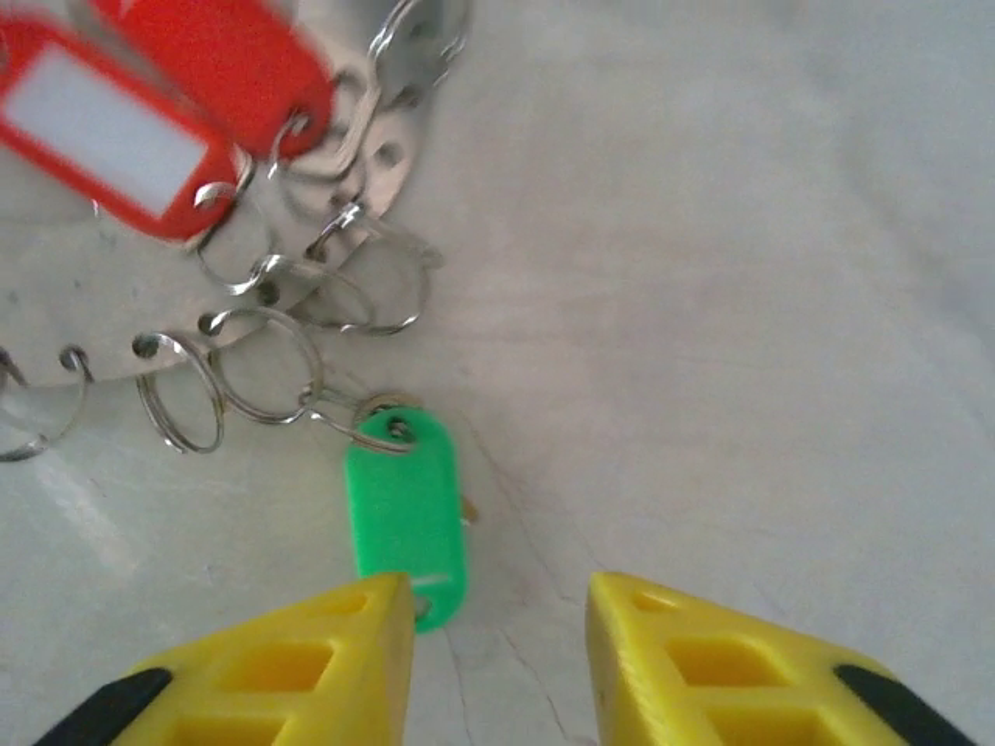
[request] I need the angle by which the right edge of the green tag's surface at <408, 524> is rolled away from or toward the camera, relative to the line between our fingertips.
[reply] away from the camera by 13 degrees
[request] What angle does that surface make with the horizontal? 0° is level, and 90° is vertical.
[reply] 4 degrees
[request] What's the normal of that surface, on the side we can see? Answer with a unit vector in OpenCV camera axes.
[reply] (0.23, 0.05, -0.97)
